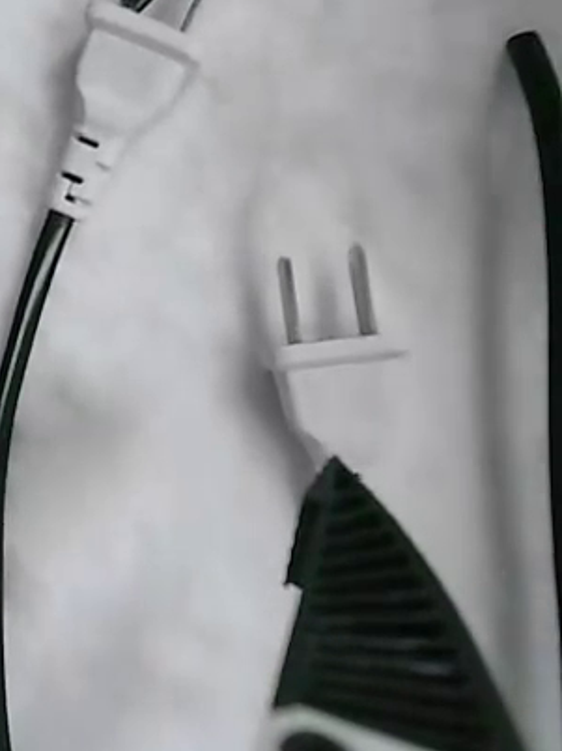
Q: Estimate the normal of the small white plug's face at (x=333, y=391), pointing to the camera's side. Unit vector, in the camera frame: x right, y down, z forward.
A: [0.19, -0.01, -0.98]
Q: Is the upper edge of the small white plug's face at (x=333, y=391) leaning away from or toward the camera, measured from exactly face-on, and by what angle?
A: 0°
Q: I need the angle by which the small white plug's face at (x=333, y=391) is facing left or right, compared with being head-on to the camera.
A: 14° right
